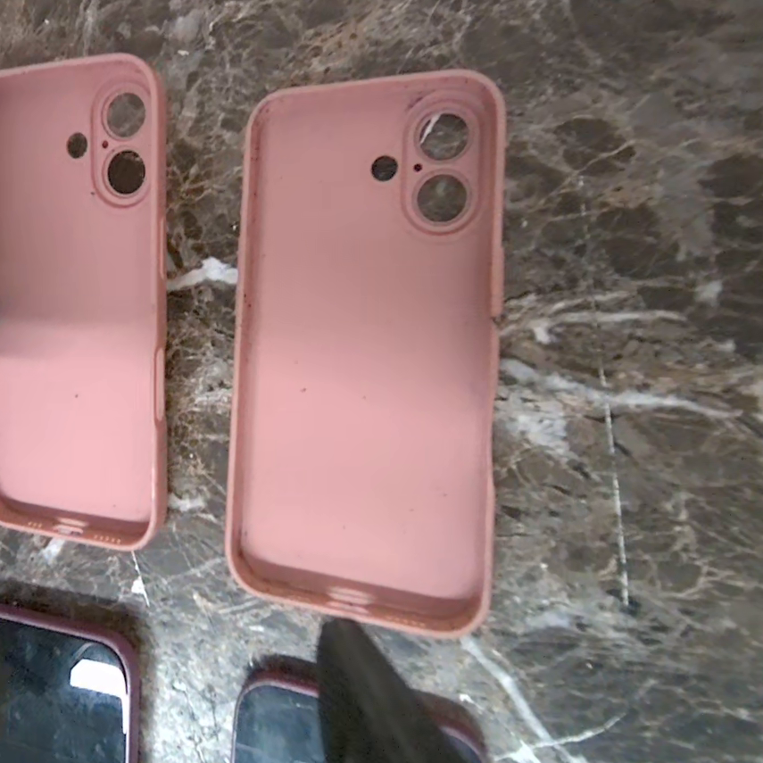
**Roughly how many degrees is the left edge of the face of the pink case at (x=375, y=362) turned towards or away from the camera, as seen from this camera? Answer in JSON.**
{"direction": "away", "degrees": 1}

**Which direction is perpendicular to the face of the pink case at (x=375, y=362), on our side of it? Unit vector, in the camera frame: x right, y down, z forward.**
(-0.02, 0.03, -1.00)

